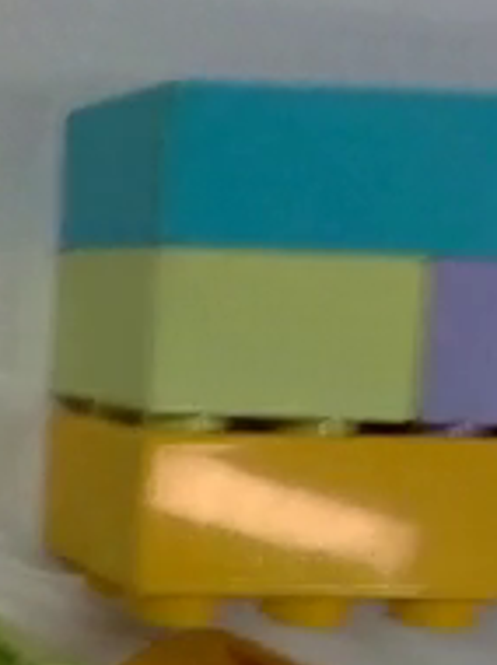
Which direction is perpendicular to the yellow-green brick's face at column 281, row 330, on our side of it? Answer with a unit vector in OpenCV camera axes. [0.45, 0.05, -0.89]
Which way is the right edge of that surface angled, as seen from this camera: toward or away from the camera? Away from the camera.
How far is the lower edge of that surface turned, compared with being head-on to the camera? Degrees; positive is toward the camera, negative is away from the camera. -3
